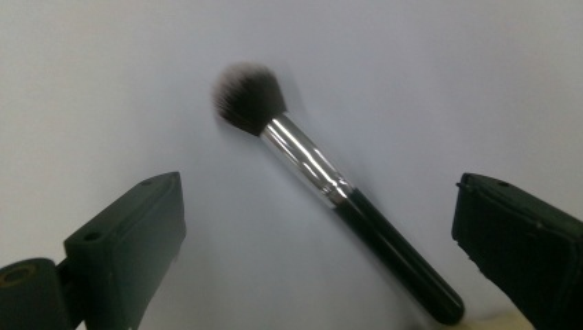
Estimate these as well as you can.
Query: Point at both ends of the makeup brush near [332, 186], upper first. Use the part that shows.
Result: [223, 72] and [459, 319]
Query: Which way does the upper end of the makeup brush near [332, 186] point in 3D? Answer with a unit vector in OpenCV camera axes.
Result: (-0.69, -0.72, 0.02)
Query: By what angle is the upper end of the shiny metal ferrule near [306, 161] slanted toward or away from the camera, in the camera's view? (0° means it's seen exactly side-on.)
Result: 1 deg away from the camera
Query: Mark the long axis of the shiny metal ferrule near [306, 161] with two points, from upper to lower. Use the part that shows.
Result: [269, 123] and [344, 200]
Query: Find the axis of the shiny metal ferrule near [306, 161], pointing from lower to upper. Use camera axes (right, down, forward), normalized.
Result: (-0.70, -0.72, 0.04)
